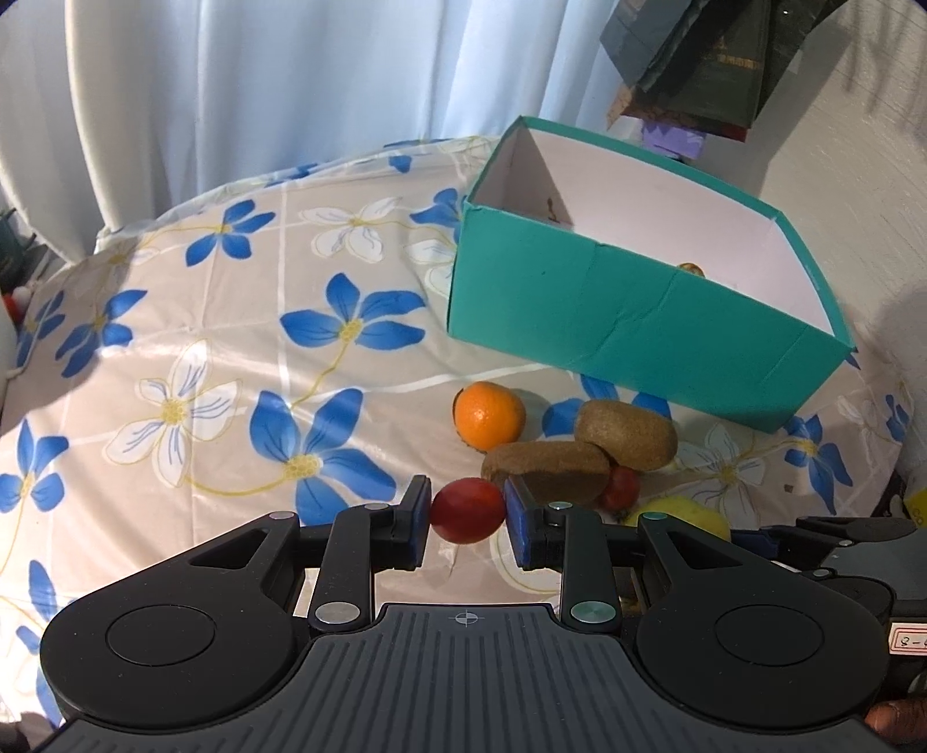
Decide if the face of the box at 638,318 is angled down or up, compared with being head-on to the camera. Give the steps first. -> Normal (right, down, forward): (-0.26, 0.75, -0.61)
Result: Down
